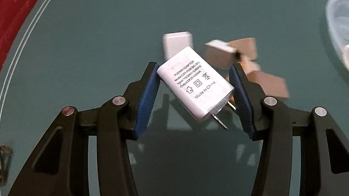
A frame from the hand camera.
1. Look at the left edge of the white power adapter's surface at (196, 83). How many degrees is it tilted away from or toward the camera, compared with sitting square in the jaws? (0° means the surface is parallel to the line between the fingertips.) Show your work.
Normal (right, down, forward): (-0.09, -0.30, -0.95)
Line between the fingertips: (1.00, 0.02, -0.09)
Result: 1° away
